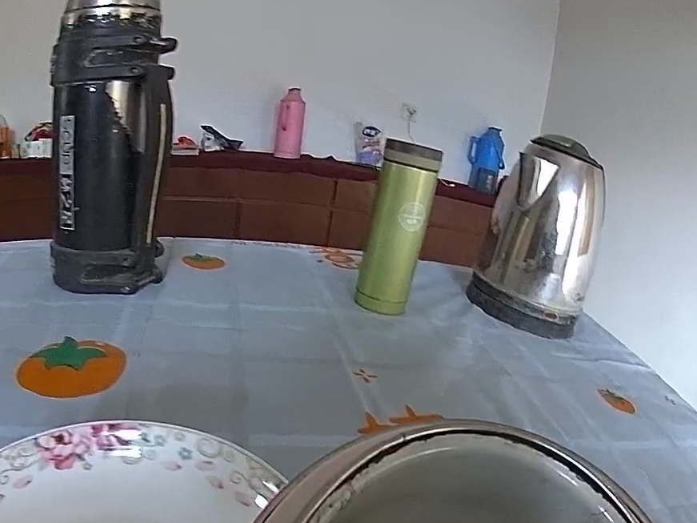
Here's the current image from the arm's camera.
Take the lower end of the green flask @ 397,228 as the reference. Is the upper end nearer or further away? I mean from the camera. Nearer
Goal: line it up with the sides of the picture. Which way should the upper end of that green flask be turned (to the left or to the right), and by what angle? Turn it left by 13 deg
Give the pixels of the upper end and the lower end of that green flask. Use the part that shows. 415,142 and 376,314
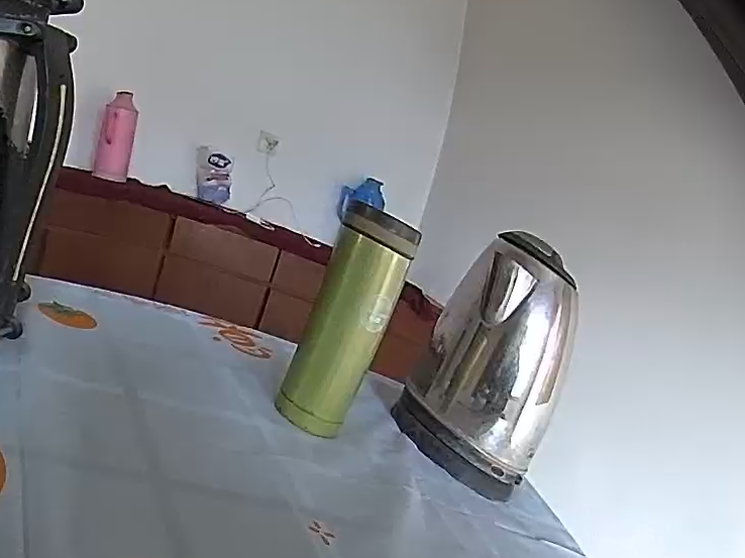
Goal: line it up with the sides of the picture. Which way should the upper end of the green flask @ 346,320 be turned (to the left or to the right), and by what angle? Turn it left by 21 deg
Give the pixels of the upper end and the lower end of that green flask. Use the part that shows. 384,210 and 301,429
